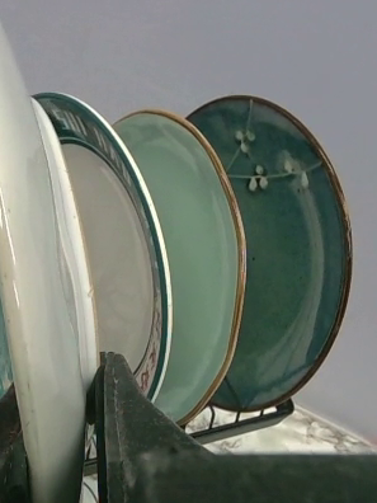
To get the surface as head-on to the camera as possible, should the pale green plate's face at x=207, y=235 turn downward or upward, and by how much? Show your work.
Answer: Normal (right, down, forward): (-0.72, -0.04, -0.69)
Result: turn it down by 5°
